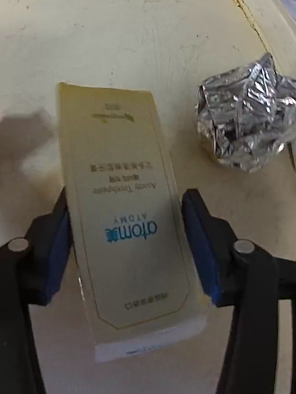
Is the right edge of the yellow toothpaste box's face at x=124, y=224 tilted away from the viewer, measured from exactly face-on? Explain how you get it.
Normal (right, down, forward): (0.39, -0.26, -0.88)
Result: Yes
